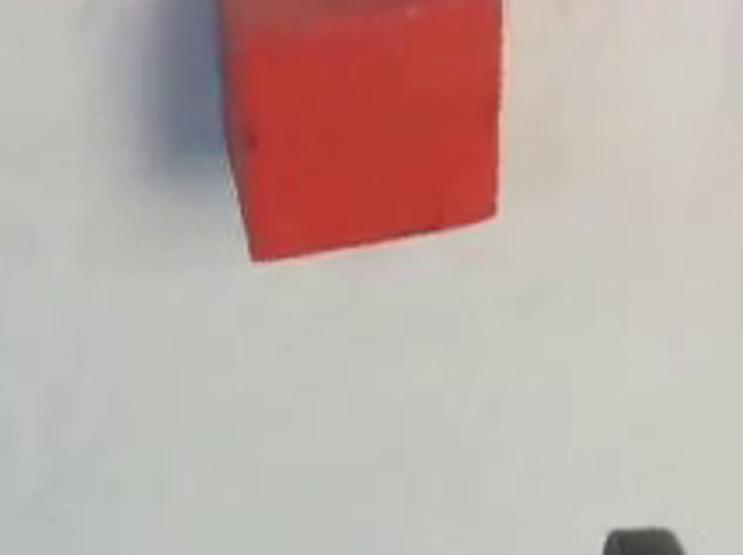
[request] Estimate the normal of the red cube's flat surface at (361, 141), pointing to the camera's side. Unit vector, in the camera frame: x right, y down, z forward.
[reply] x=0.10, y=0.55, z=-0.83
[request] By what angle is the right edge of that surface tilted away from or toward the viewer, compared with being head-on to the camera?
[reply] 7° away
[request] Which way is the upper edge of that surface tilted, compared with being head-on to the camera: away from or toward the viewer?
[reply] toward
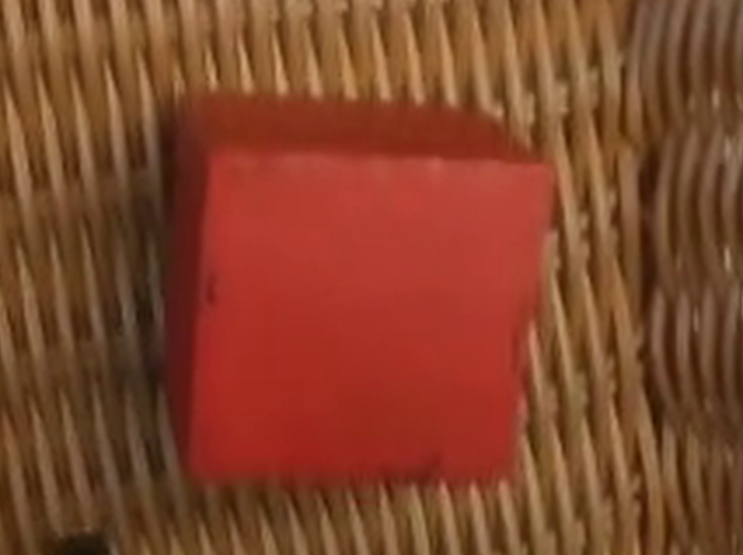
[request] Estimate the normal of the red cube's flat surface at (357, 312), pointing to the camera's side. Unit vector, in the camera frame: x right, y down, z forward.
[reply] x=0.23, y=0.27, z=-0.94
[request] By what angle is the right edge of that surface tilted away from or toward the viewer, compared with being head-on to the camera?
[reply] 13° away
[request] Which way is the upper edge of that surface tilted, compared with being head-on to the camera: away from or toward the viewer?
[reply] toward
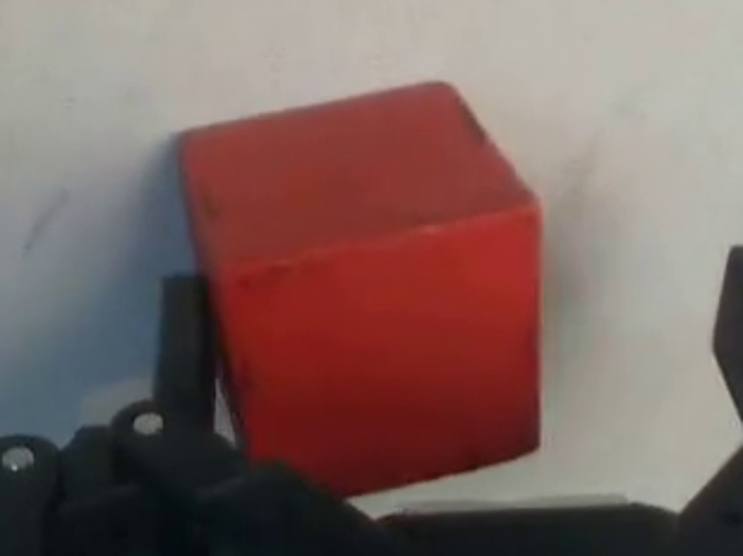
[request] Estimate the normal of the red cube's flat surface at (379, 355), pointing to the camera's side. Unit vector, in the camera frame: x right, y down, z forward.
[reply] x=0.21, y=0.49, z=-0.85
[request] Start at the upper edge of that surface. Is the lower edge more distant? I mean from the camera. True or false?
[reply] true
